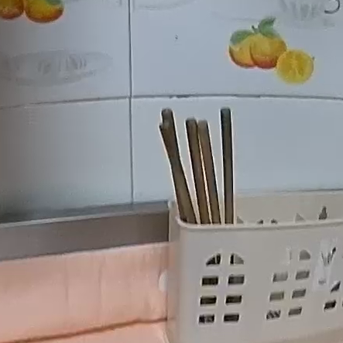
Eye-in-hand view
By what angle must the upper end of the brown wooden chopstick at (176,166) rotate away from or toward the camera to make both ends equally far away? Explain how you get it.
Ends: upper (163,109); lower (189,224)
Axis, lower to upper (right, down, forward): [-0.18, -0.76, -0.63]
Result: Turn it 39 deg away from the camera
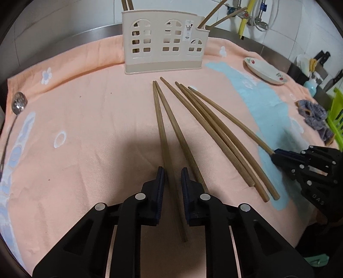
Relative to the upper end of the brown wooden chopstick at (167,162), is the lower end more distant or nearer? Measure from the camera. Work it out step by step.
Ends: lower (184,242); upper (153,81)
Axis, upper to lower (right, down, forward): [0.18, 0.80, -0.58]
Result: Nearer
